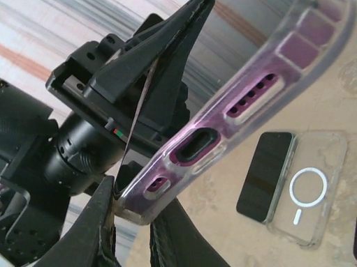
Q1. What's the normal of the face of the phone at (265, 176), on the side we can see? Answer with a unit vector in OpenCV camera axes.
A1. (-0.81, -0.43, -0.40)

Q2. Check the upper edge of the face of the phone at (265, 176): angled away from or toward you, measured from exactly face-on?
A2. Away from me

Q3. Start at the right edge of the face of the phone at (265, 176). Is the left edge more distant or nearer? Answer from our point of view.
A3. More distant

